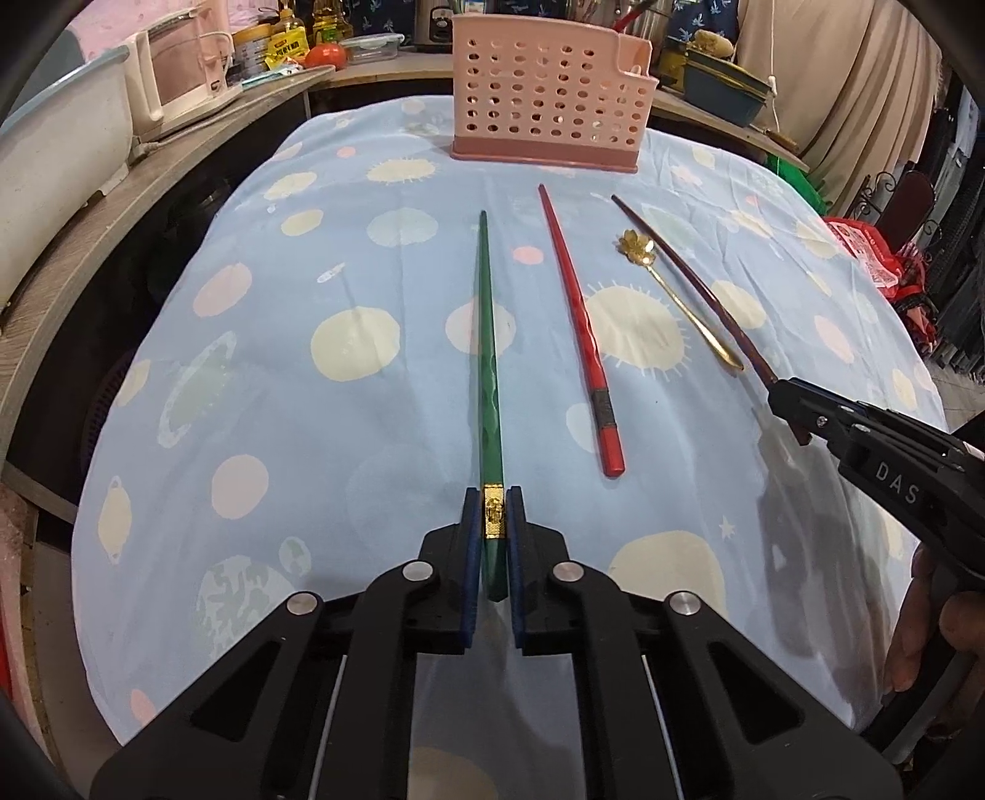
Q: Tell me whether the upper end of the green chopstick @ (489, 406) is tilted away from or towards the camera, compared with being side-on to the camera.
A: Away
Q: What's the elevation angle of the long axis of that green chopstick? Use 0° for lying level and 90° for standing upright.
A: 5°
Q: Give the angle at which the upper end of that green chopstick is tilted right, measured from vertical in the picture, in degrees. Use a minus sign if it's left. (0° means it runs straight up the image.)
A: -2
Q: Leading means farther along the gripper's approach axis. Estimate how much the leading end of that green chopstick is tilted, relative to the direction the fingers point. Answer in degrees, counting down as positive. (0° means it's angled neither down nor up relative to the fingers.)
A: -38
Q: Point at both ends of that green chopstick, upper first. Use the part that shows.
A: (482, 210) and (496, 601)
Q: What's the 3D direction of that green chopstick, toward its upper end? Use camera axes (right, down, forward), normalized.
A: [-0.03, -0.80, 0.60]
